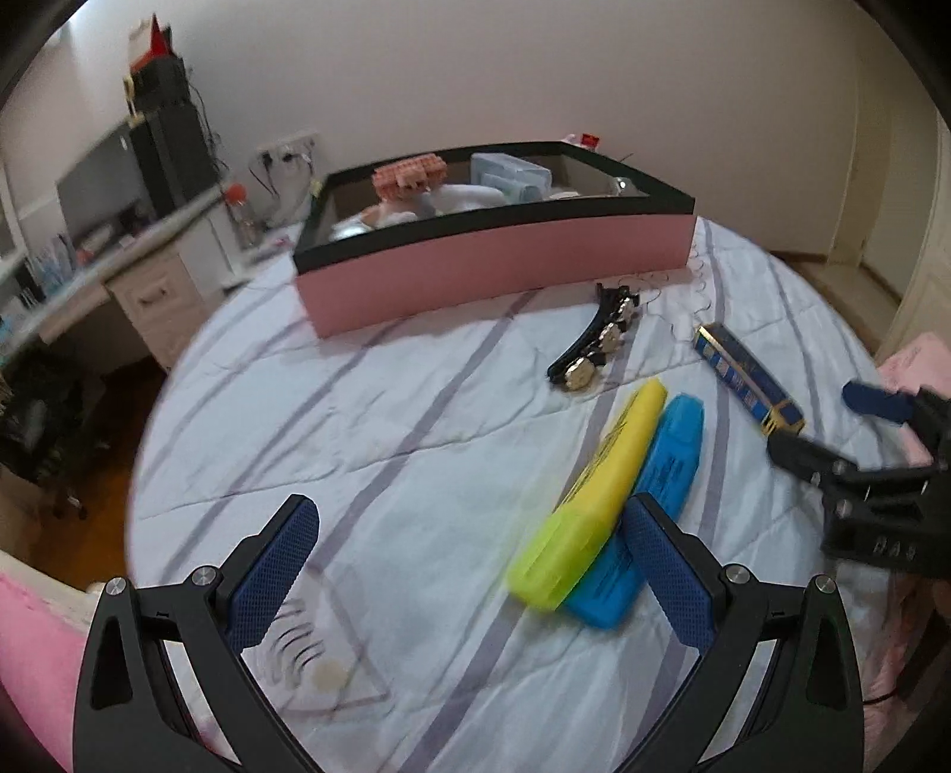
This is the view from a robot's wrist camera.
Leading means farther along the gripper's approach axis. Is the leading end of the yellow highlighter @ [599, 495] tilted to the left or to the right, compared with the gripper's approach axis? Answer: right
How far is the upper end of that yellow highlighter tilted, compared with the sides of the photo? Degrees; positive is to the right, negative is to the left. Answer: 30
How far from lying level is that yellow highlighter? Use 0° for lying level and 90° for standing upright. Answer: 1 deg
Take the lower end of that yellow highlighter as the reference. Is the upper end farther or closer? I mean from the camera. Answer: farther
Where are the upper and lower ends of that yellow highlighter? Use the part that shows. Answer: [657, 379] and [528, 604]
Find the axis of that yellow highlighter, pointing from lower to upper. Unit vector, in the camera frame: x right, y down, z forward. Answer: x=0.60, y=-0.59, z=0.54
